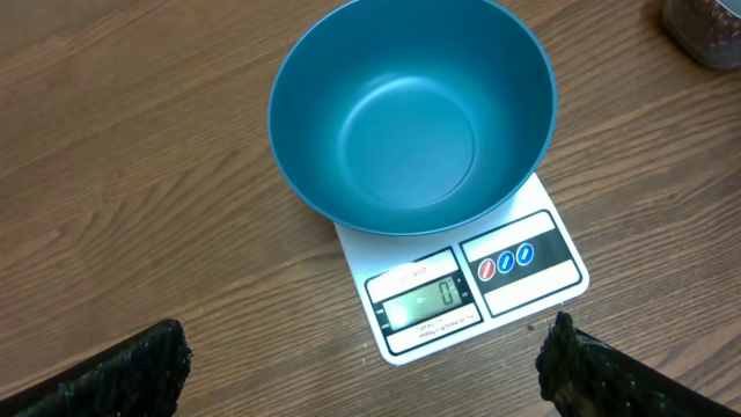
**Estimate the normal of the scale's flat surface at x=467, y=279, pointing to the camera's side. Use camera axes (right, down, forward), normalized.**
[-0.12, -0.23, -0.97]

